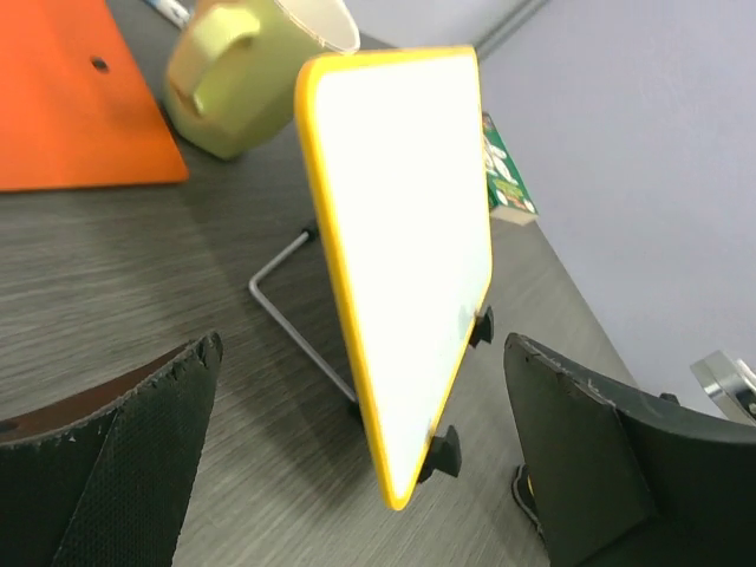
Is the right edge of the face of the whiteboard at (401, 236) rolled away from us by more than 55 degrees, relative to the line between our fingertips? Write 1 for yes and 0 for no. 1
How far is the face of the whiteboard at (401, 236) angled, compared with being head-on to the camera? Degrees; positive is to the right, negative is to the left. 69
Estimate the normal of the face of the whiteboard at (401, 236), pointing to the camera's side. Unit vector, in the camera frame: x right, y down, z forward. [0.92, 0.01, -0.40]
